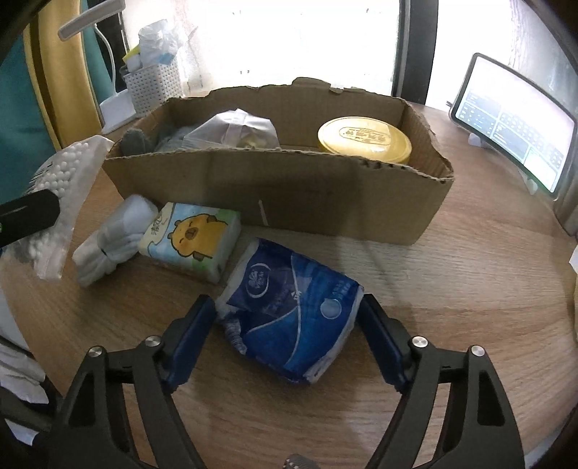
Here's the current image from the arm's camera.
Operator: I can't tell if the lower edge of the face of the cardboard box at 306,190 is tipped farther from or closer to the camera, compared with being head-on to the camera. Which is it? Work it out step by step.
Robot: Normal (right, down, forward): x=-0.19, y=0.82, z=-0.54
Result: farther from the camera
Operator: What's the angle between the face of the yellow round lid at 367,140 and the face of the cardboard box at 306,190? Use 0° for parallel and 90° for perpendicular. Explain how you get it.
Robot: Normal (right, down, forward): x=-0.11, y=-0.57, z=-0.81
Other normal: x=-0.19, y=0.82, z=-0.54
Result: 89°
